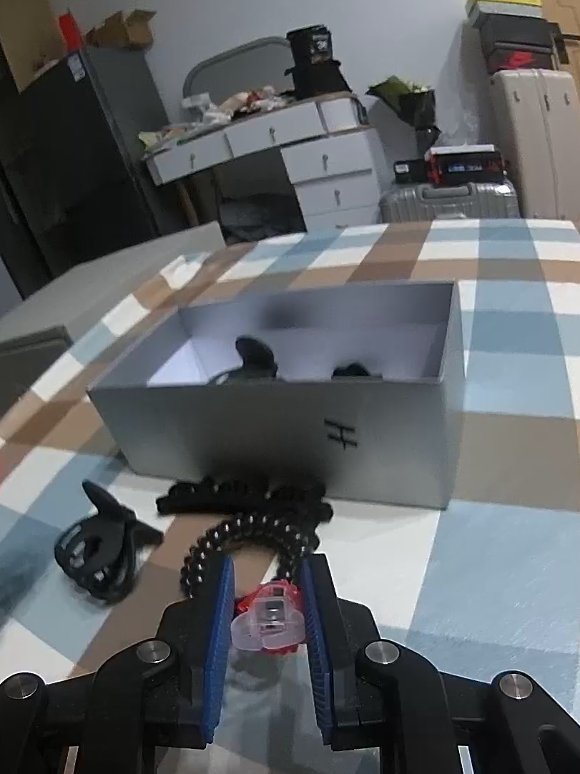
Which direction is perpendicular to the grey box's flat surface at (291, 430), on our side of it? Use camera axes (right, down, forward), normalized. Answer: [-0.36, 0.56, -0.74]
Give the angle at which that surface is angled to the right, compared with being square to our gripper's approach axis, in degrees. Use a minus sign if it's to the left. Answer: -27
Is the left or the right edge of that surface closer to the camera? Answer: The right edge
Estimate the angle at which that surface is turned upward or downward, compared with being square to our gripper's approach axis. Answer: 32° downward
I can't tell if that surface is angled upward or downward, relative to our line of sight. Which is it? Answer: Downward
